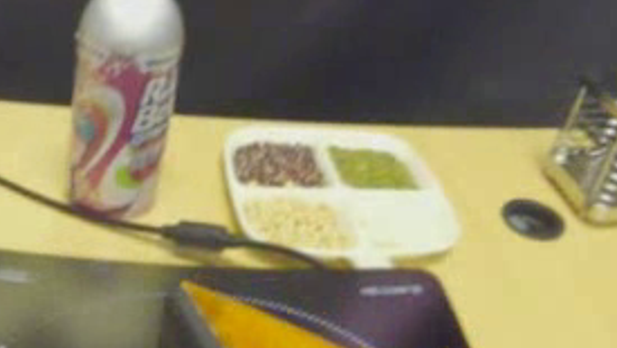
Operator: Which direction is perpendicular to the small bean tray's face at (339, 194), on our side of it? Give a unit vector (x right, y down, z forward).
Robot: [0.19, -0.82, -0.54]
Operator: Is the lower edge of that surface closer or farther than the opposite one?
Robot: Closer.
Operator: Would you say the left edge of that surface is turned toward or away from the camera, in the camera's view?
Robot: Toward.
